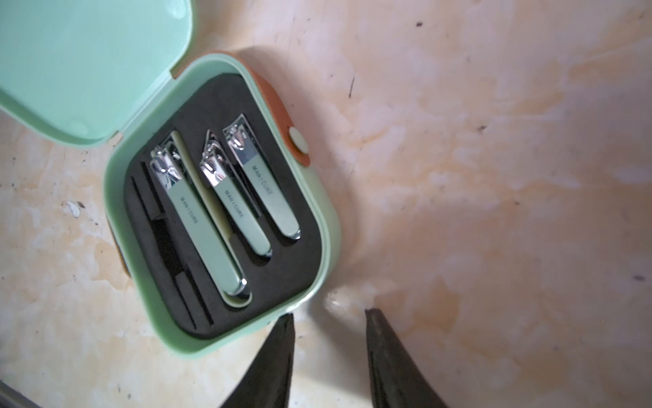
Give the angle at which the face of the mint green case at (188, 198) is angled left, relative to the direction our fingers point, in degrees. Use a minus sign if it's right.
16
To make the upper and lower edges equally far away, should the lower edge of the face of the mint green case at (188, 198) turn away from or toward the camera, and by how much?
turn it toward the camera by 4°
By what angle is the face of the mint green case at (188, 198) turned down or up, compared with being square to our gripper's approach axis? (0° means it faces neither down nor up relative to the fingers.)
up by 23°
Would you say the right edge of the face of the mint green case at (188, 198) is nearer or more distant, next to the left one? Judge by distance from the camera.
nearer
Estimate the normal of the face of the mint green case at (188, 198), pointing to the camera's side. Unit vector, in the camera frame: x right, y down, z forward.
[-0.26, 0.07, -0.96]
